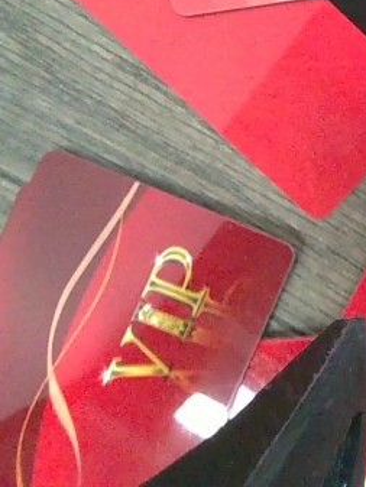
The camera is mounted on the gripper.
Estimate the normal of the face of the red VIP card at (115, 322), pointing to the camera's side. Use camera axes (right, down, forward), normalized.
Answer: [-0.33, 0.09, -0.94]
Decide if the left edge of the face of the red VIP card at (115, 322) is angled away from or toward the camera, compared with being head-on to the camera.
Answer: Away
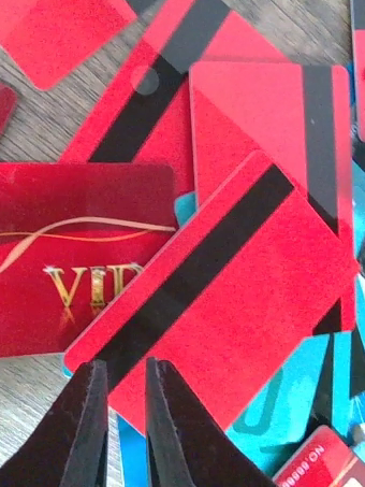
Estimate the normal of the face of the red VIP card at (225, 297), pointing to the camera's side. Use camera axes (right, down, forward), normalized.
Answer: [0.35, 0.07, -0.93]
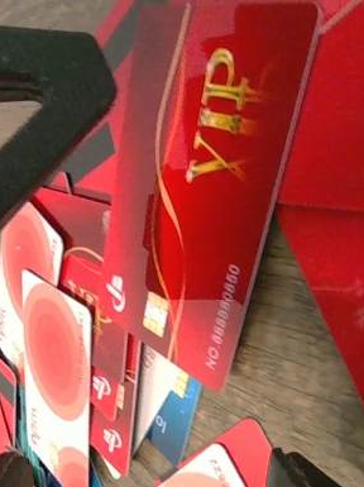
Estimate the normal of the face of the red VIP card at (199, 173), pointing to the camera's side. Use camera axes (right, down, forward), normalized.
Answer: [-0.72, 0.03, -0.69]
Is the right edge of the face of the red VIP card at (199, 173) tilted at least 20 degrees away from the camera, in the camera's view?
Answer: Nope
